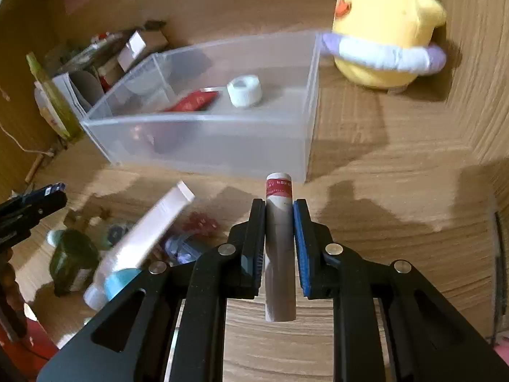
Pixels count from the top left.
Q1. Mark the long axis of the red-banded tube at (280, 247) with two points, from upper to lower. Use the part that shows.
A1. (278, 172) and (281, 321)

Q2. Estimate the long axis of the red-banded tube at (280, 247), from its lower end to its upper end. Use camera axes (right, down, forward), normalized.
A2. (0.02, -0.95, 0.33)

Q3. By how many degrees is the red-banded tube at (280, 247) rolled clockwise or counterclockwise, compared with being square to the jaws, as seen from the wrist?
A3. Counterclockwise by 1°

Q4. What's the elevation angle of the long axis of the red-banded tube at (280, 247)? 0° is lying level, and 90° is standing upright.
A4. 14°

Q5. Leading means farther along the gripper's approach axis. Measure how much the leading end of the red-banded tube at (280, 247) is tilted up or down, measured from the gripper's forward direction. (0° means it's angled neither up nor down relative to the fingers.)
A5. Up by 46°

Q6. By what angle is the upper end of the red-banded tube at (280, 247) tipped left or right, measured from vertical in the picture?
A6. Left by 1°

